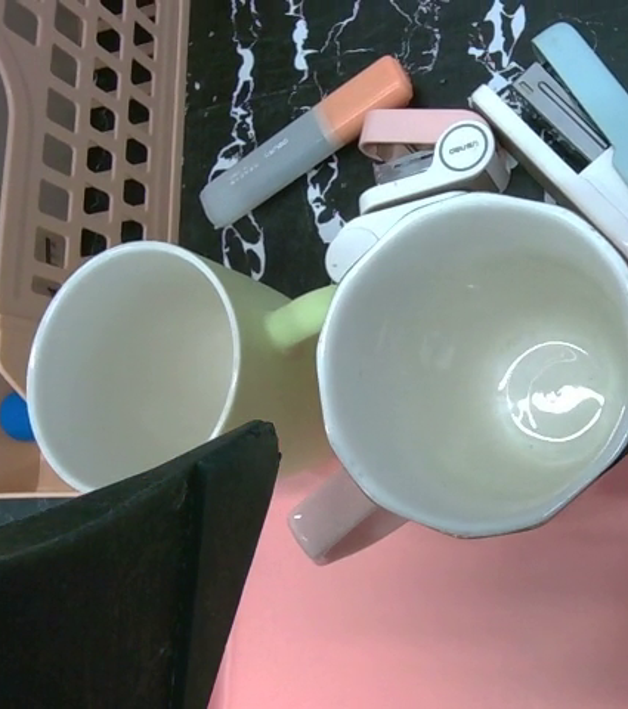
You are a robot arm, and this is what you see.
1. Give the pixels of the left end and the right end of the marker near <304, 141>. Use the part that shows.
<205, 215> and <403, 68>
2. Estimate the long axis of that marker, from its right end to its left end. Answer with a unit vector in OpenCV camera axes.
[-0.75, 0.49, 0.44]
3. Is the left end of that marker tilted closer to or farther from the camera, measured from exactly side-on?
farther from the camera
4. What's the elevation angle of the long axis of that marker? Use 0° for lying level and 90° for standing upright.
4 degrees
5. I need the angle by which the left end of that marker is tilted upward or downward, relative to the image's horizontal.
downward by 36 degrees
